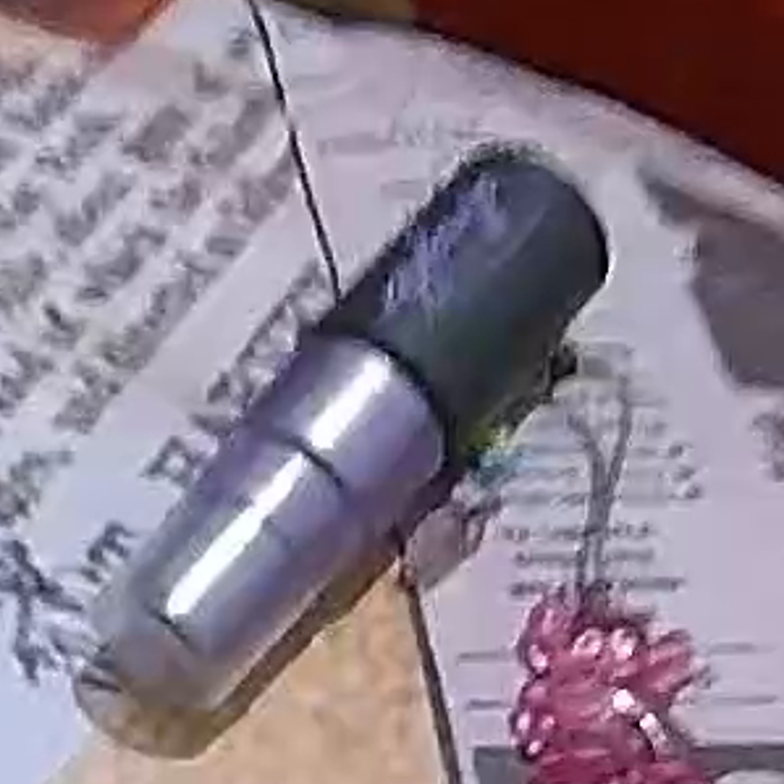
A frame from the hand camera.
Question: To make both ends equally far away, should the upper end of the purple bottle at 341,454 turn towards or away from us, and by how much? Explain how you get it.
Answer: Ends: upper 570,177; lower 107,729
Axis, lower to upper (right, down, forward): (0.56, -0.67, 0.49)
Result: turn it towards us by 28 degrees

